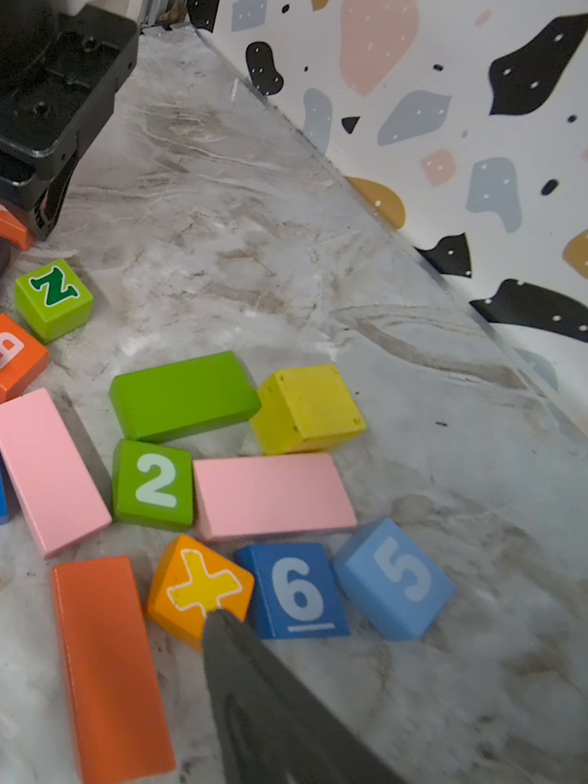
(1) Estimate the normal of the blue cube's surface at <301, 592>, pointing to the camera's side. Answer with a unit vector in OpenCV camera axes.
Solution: (0.49, -0.46, -0.73)
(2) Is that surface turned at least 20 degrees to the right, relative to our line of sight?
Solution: yes
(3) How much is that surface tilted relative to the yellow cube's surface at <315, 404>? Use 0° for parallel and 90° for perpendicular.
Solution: 3 degrees
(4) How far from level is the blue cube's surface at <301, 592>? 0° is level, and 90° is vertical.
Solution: 2 degrees
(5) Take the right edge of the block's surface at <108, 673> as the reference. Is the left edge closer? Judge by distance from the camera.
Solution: yes
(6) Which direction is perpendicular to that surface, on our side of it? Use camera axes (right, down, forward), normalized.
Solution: (0.44, -0.47, -0.77)
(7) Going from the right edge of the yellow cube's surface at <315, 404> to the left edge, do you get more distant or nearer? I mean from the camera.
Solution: nearer
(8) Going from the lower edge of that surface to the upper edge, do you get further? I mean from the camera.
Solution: yes
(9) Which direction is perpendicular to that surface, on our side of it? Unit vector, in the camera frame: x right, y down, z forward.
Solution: (0.46, -0.45, -0.76)
